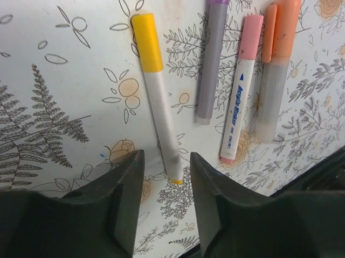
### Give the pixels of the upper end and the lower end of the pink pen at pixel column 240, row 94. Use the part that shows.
column 255, row 15 and column 226, row 163

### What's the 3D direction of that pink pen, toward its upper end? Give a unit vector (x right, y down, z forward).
x=0.07, y=-0.92, z=-0.38

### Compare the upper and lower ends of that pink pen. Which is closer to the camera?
Upper

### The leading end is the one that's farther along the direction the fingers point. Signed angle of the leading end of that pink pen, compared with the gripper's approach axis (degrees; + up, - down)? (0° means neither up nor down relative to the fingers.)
63

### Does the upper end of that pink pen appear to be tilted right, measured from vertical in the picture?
Yes

